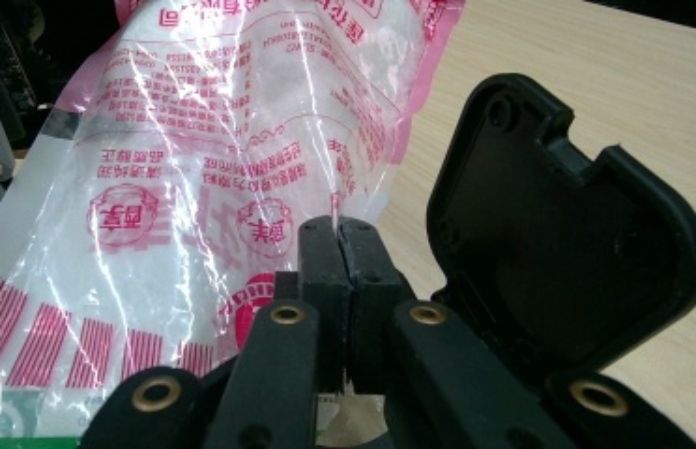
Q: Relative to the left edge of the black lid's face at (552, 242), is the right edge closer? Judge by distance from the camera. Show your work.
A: Normal (right, down, forward): [-0.94, 0.18, -0.29]
Result: yes
